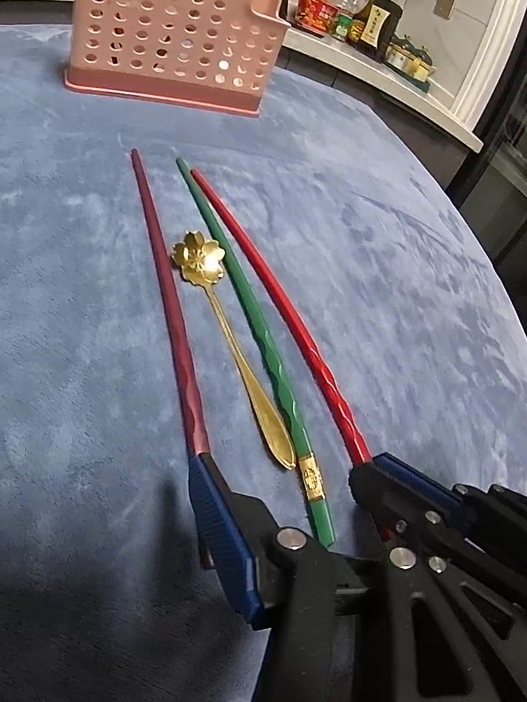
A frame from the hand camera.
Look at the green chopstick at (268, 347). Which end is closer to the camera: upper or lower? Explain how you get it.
Ends: upper (177, 158); lower (328, 547)
Axis, lower to upper (right, down, forward): (-0.34, -0.86, 0.39)
Result: The lower end.

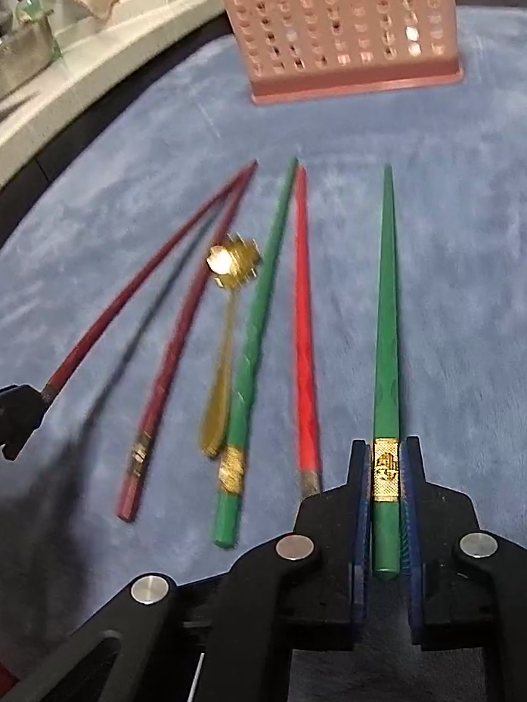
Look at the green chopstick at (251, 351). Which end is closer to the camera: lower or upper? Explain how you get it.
Ends: upper (295, 158); lower (223, 547)
Axis, lower to upper (right, down, forward): (0.14, -0.82, 0.56)
Result: The lower end.

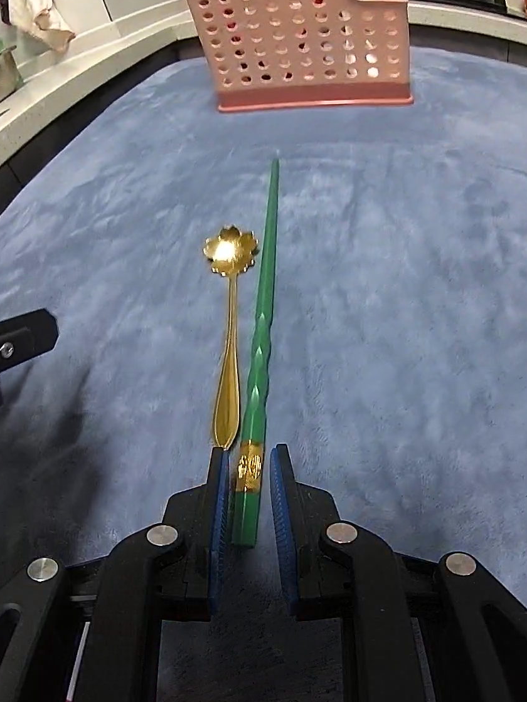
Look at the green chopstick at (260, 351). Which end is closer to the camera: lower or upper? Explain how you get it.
Ends: upper (276, 157); lower (242, 546)
Axis, lower to upper (right, down, forward): (0.07, -0.84, 0.53)
Result: The lower end.

